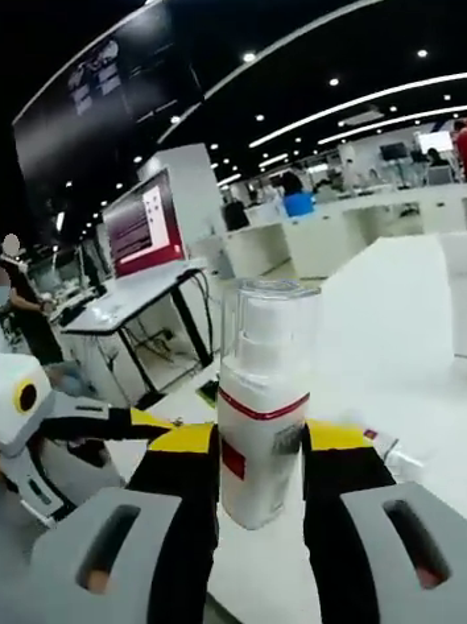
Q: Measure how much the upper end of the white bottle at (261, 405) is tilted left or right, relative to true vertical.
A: 22 degrees right.
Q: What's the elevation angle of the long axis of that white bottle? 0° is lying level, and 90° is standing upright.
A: 68 degrees.
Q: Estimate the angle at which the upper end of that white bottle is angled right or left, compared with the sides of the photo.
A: 5 degrees right.
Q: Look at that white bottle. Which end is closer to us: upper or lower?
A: Upper.
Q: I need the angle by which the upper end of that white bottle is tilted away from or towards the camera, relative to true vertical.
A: 0 degrees.
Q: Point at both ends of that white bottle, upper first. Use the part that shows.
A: (271, 279) and (251, 528)
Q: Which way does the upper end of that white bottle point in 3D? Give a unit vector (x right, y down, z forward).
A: x=0.04, y=-0.96, z=-0.26
